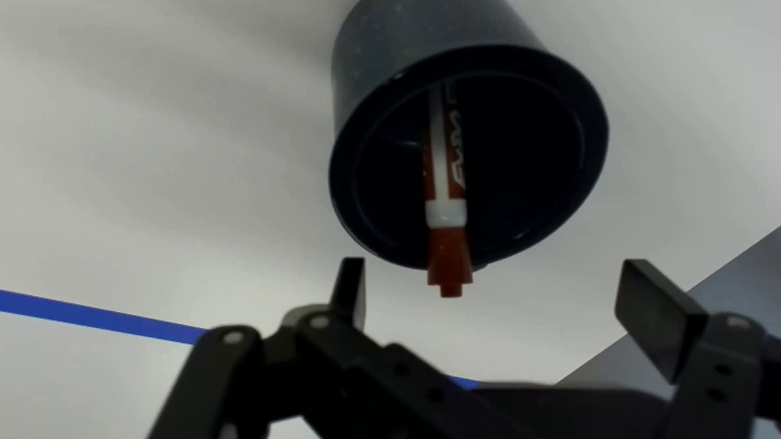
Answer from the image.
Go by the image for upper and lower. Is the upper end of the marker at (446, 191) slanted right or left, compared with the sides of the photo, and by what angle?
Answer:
3 degrees left
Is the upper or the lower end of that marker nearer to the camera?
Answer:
Lower
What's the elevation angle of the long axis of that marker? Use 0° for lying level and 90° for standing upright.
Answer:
51 degrees
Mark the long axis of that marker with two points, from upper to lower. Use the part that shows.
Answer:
(440, 82) and (451, 297)
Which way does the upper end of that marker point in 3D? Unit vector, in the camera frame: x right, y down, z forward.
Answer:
[-0.04, -0.99, 0.13]
